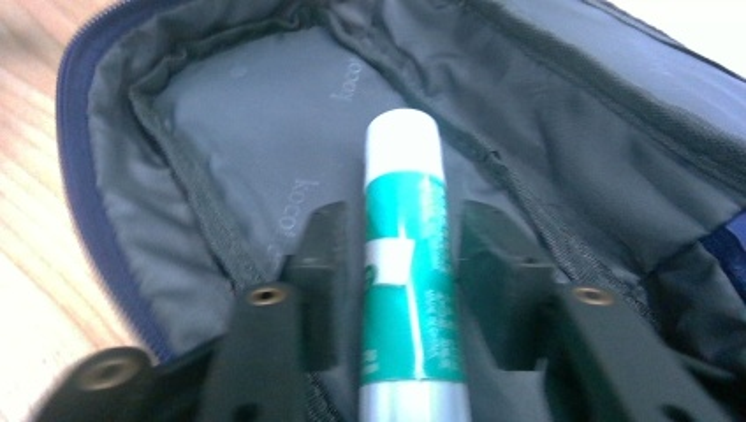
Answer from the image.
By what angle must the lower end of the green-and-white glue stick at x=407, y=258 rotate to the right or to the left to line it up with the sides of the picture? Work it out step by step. Ends: lower x=414, y=421; upper x=401, y=109
Result: turn it to the left by 2°
